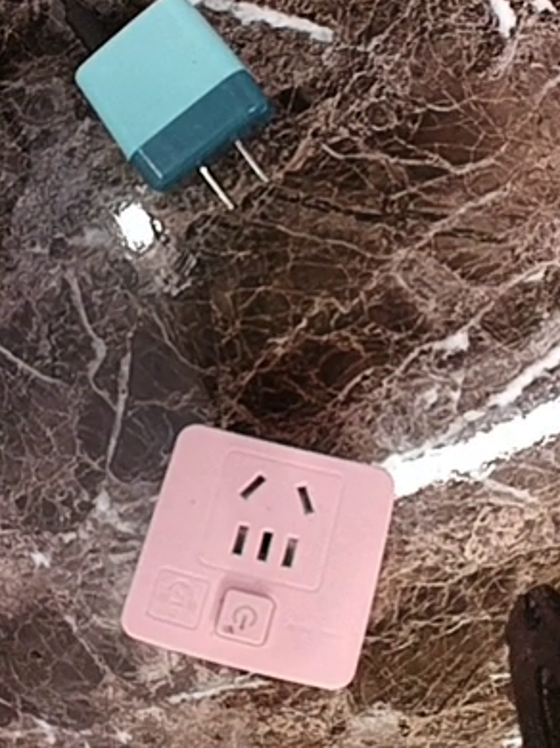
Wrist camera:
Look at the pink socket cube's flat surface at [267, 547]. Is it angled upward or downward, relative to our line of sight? upward
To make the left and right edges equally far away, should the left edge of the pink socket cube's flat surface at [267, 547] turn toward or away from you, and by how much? turn it 2 deg away from me
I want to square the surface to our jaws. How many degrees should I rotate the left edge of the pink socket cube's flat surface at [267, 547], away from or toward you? 0 deg
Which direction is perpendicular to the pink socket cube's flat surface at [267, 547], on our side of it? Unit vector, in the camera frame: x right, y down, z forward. x=0.05, y=-0.40, z=-0.91
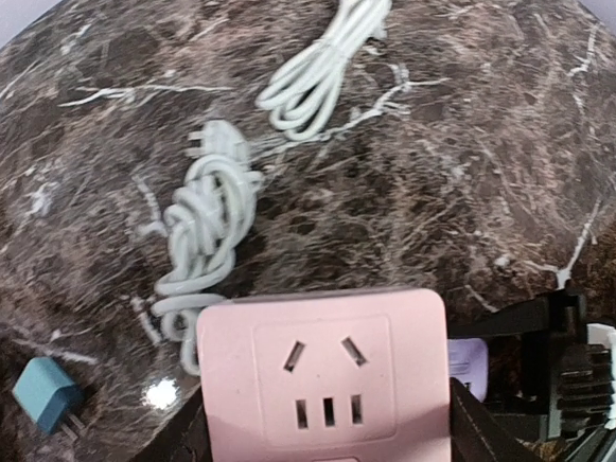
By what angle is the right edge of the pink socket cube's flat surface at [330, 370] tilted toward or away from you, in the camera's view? 4 deg away from me
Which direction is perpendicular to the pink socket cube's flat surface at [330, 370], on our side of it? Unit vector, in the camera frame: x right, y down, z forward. x=0.02, y=-0.15, z=-0.99
